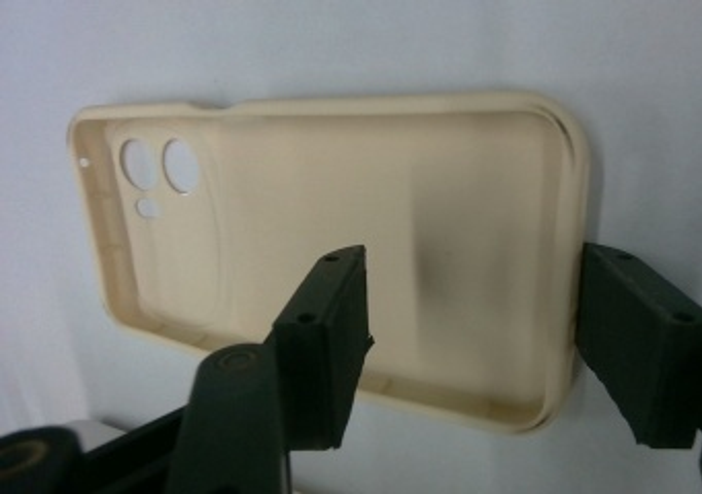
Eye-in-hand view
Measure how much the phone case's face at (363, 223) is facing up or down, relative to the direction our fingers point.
up by 2 degrees
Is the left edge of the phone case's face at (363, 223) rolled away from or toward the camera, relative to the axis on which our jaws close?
away
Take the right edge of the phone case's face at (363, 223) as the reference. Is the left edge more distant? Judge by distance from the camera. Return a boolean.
true
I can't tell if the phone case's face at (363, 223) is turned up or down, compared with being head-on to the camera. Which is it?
down
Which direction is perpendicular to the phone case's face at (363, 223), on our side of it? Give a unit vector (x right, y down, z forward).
(-0.56, 0.24, -0.79)
